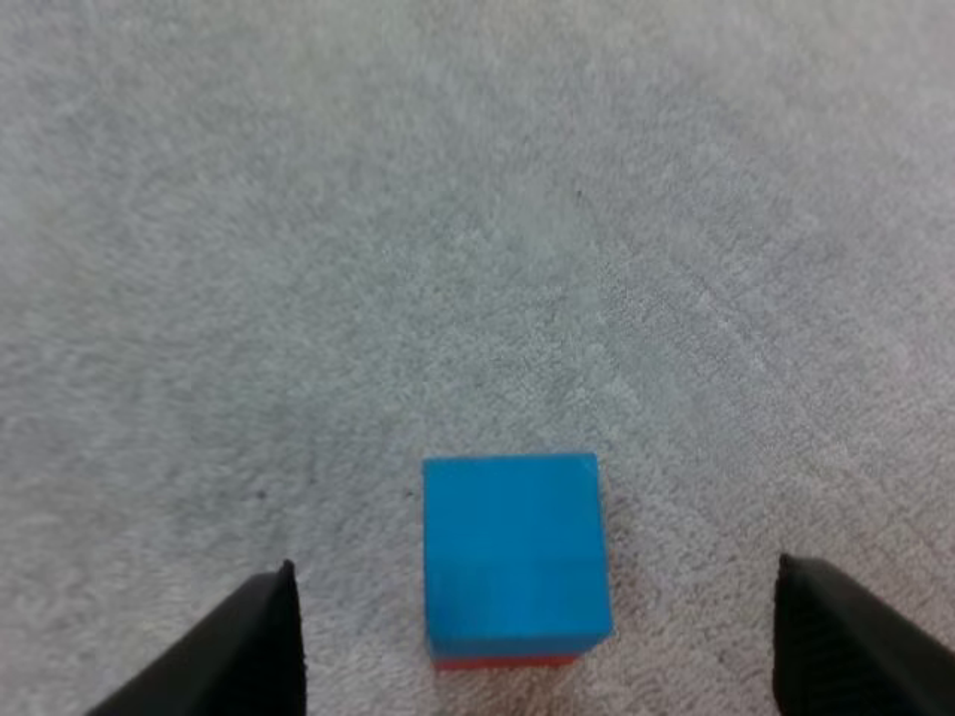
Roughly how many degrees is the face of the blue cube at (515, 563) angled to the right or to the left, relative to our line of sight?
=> Right by 5 degrees.
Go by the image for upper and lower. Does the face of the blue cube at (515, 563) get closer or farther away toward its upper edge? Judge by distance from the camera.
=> Farther away.
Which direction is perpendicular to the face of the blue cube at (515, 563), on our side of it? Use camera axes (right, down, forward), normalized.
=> [0.04, -0.44, -0.89]
